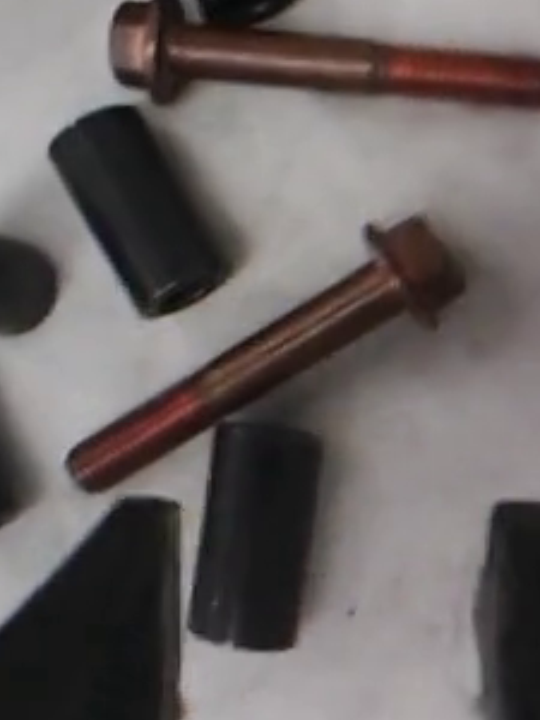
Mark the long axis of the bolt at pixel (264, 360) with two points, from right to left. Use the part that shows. (448, 244) and (74, 480)
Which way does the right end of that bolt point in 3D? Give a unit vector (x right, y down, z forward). (0.83, -0.52, -0.20)
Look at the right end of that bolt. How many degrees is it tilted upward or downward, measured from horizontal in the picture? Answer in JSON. {"direction": "up", "degrees": 32}
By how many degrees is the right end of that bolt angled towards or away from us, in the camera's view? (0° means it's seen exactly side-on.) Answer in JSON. {"direction": "towards", "degrees": 12}
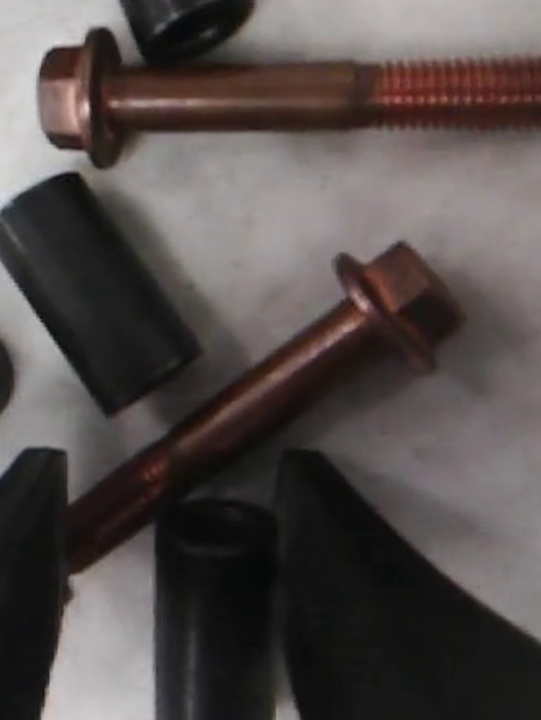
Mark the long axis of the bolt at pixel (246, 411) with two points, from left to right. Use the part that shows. (57, 550) and (435, 272)
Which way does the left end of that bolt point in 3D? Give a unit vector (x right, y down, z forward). (-0.77, 0.58, 0.28)
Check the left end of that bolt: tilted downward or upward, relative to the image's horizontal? down
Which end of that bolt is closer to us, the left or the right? right
